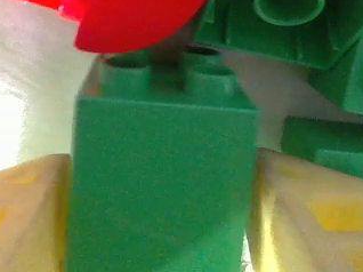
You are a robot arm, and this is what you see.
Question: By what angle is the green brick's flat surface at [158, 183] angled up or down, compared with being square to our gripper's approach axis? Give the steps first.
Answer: Normal (right, down, forward): (0.05, 0.38, -0.92)
Fingers: (-0.06, -0.67, 0.74)
Result: up by 20 deg

